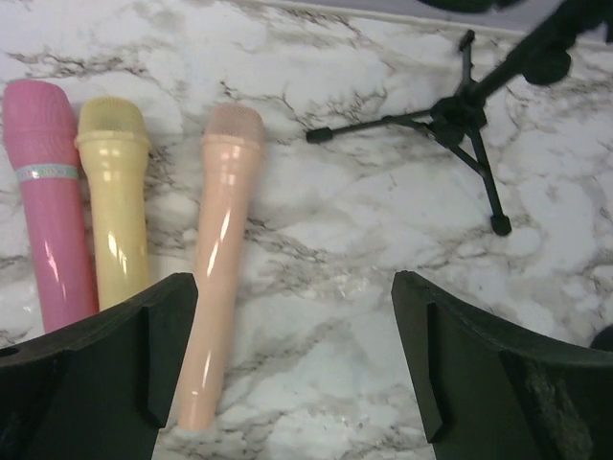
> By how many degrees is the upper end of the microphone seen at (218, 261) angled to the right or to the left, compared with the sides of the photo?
right by 6 deg
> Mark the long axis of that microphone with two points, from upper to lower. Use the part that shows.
(234, 104) and (201, 430)
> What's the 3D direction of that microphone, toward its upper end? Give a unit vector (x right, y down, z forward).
[0.09, -0.99, 0.05]
